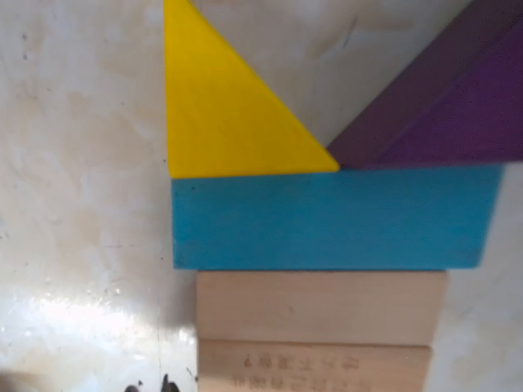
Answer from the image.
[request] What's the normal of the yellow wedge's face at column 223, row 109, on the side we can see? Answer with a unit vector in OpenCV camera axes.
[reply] [0.24, 0.15, -0.96]
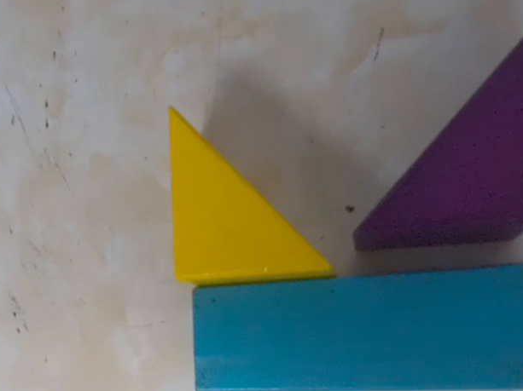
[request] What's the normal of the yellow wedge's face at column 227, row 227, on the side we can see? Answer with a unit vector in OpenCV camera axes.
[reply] [-0.18, -0.23, -0.96]
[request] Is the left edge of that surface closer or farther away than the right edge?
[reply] farther away
